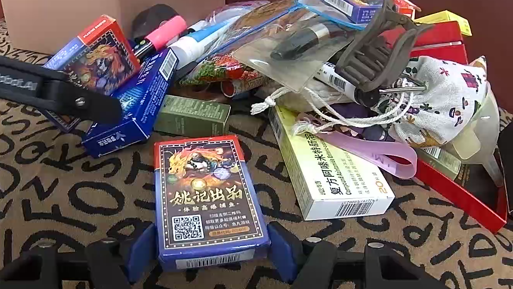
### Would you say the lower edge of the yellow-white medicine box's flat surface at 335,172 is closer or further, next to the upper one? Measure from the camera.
closer

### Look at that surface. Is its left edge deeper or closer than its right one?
closer

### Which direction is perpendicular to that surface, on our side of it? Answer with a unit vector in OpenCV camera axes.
x=0.16, y=-0.77, z=-0.61

